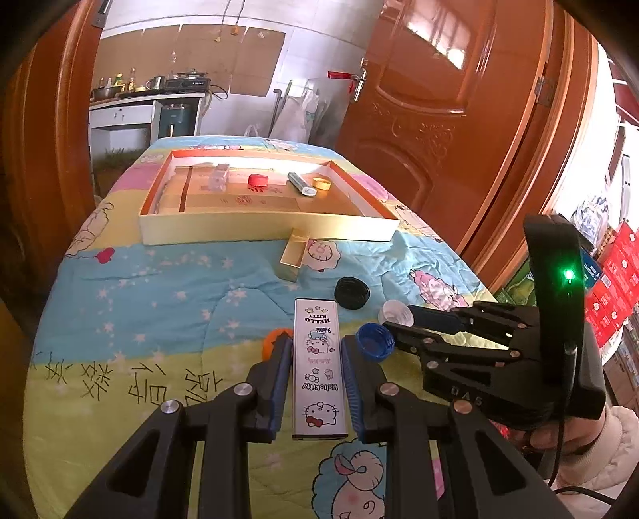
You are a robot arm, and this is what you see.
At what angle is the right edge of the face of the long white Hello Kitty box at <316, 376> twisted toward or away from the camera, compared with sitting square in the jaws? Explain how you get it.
Normal (right, down, forward): x=0.14, y=-0.72, z=-0.68
Line between the fingertips: x=1.00, y=0.01, z=0.02
Result: 7 degrees away from the camera
